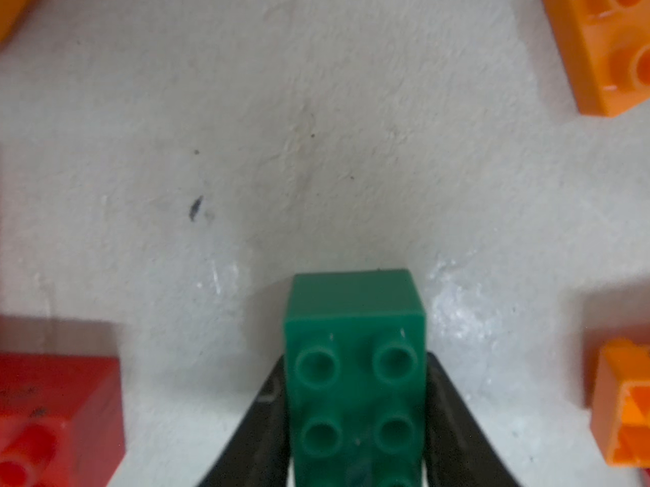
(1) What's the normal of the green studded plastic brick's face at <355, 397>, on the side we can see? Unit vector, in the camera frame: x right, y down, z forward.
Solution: (-0.05, 0.33, -0.94)
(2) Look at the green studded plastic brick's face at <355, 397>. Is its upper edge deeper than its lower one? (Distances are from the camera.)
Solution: No.
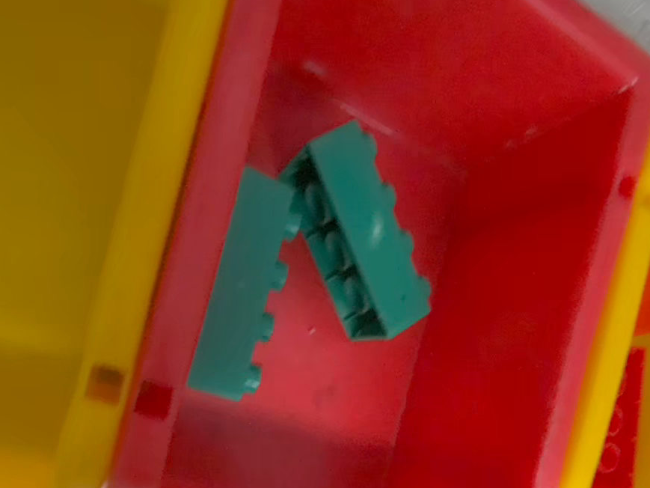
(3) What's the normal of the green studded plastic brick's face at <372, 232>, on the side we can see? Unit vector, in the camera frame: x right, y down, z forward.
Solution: (0.35, -0.19, -0.92)
